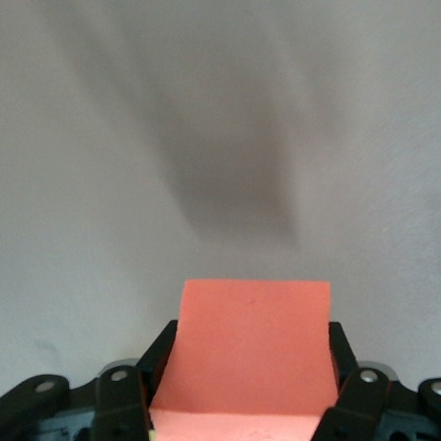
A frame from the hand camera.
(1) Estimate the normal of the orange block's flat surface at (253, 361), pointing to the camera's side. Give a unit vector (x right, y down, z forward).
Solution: [-0.03, -0.83, -0.56]
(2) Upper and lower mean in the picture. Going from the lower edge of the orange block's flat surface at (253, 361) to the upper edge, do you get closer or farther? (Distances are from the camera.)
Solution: farther
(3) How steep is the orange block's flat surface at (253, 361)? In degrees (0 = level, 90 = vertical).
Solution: 86 degrees
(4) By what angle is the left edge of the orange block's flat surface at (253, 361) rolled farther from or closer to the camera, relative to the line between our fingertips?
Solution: 4 degrees closer
